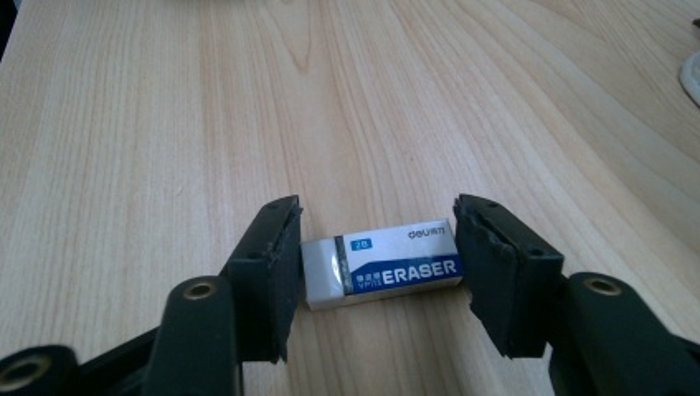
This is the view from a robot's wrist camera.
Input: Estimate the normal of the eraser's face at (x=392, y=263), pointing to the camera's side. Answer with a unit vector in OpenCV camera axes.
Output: [0.03, -0.42, -0.91]
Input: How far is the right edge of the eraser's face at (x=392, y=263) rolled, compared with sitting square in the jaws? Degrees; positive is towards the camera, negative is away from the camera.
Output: -1
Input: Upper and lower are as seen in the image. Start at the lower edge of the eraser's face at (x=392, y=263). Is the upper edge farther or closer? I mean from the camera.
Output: Farther
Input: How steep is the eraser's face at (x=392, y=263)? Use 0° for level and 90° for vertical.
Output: 5°
